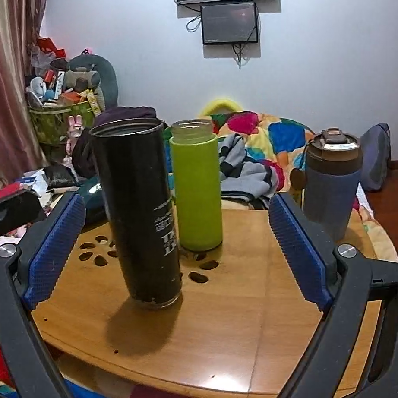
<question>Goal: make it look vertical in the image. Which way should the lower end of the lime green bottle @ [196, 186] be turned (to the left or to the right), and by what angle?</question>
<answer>turn it 5 degrees to the left</answer>
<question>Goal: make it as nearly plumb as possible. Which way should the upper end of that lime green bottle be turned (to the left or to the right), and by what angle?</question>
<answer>turn it 1 degree to the right</answer>
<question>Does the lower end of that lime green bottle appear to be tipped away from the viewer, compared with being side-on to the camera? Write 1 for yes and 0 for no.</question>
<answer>1</answer>
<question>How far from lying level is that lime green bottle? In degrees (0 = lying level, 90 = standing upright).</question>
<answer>88 degrees</answer>
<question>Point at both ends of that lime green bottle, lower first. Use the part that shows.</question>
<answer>[202, 252] and [190, 119]</answer>
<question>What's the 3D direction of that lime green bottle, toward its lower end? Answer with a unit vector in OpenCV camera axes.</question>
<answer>x=0.08, y=0.88, z=0.47</answer>
